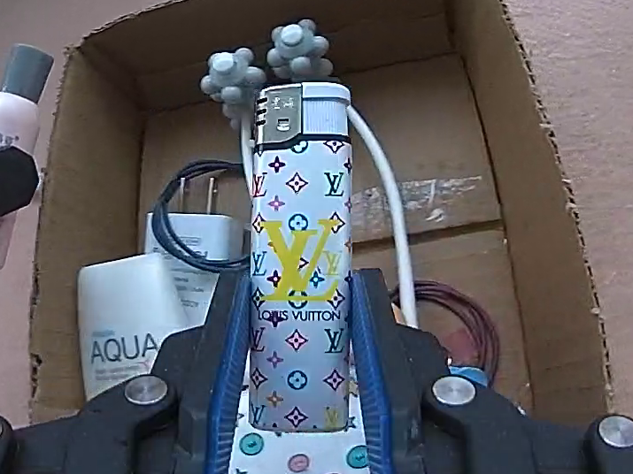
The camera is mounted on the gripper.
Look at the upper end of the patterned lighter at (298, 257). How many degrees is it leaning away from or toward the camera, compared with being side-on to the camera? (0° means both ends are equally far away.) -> 4° away
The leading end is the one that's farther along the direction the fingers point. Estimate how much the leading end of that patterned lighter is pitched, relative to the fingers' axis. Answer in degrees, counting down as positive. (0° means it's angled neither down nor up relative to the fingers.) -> -60
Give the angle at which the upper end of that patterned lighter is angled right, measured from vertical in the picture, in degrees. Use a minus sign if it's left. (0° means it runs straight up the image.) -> 1
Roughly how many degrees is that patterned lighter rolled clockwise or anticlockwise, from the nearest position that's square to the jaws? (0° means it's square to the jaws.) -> 1° clockwise
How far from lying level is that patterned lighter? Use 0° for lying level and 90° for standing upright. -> 10°
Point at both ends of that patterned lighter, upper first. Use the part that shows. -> (302, 81) and (295, 431)
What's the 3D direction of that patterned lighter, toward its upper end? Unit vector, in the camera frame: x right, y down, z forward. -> (0.01, -0.99, 0.10)
